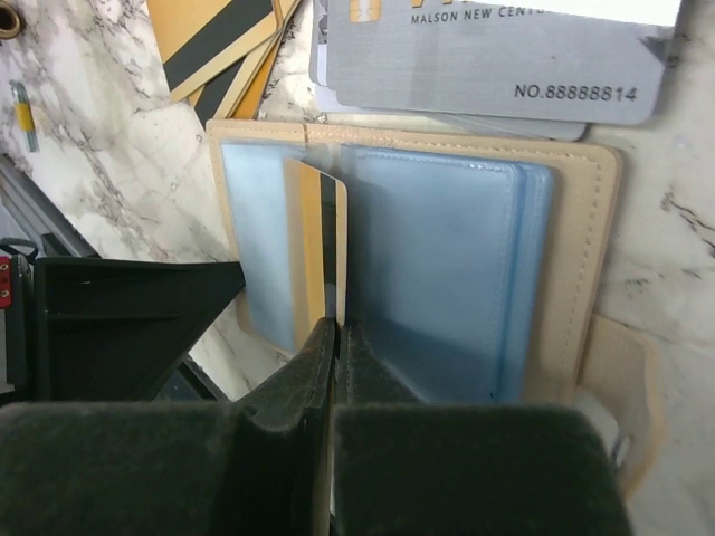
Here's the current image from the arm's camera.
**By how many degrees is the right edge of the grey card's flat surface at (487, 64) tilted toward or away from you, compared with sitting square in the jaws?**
42 degrees toward

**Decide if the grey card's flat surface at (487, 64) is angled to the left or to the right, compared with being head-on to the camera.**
left

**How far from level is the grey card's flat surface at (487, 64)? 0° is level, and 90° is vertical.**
2 degrees

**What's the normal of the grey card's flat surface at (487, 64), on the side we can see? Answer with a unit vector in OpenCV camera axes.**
(-0.67, 0.28, -0.68)

